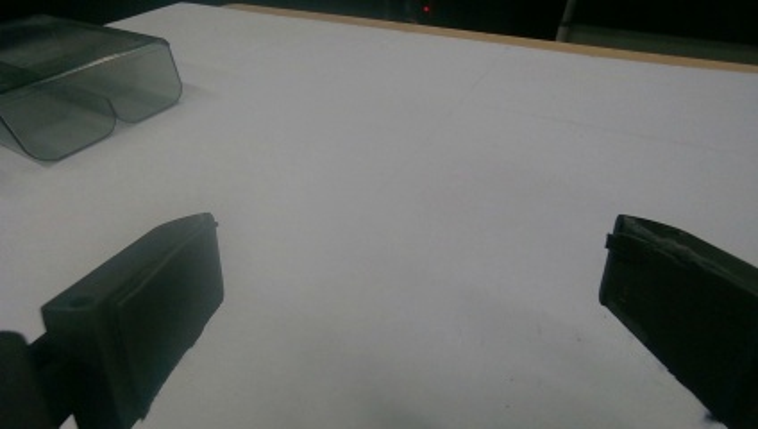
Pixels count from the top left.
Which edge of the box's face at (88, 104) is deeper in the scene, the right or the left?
The right edge.

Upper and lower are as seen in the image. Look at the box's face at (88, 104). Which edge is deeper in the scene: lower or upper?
The lower edge.

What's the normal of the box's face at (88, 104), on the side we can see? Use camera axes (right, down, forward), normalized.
x=0.84, y=0.36, z=-0.40

